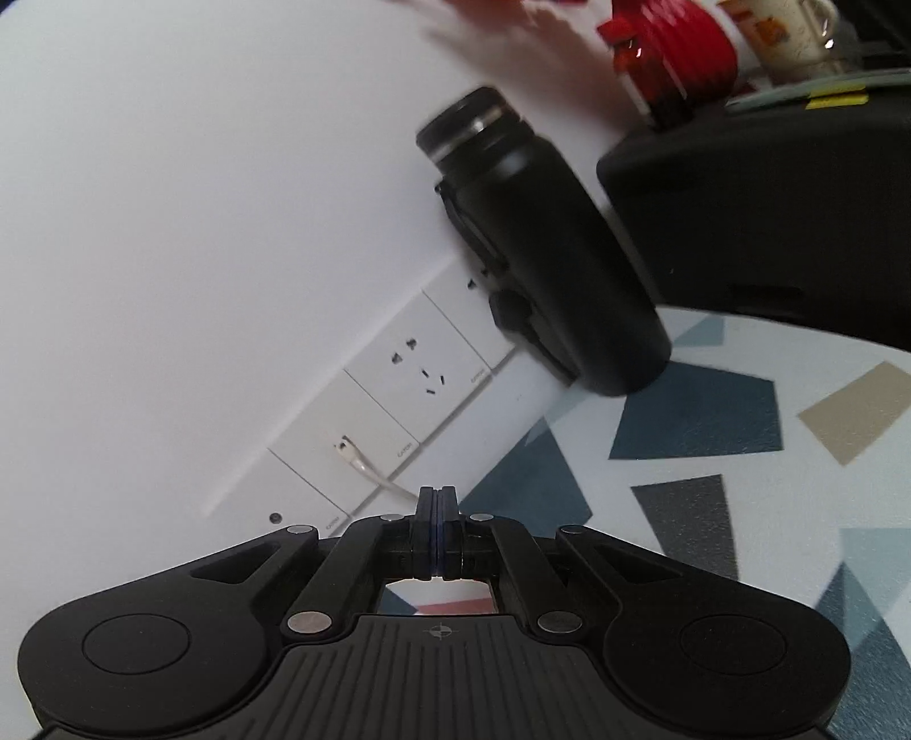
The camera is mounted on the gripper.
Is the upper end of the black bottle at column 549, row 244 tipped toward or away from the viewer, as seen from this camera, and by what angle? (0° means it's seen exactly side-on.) Toward by 19 deg
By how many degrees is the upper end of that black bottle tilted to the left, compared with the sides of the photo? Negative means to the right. 35
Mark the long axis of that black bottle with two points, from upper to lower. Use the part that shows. column 443, row 111 and column 640, row 389
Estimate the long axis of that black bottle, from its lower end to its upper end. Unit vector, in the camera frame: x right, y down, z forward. (-0.62, -0.70, -0.37)
